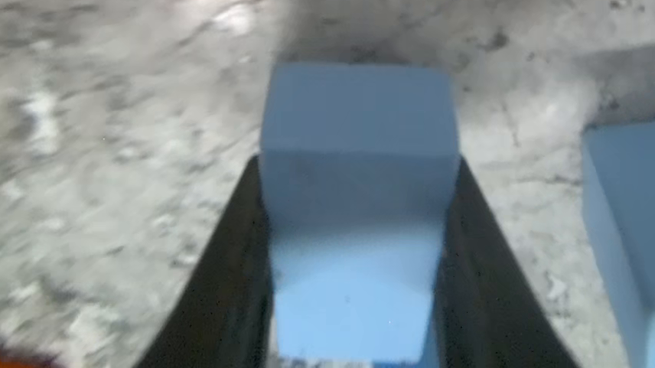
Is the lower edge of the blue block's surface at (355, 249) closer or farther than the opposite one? Farther.
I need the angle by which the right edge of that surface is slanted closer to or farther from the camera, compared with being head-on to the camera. Closer by 3°.
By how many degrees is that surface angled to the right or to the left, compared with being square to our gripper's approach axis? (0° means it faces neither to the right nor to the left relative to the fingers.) Left by 1°.
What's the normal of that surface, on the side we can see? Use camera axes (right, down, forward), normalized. [-0.07, 0.79, -0.61]
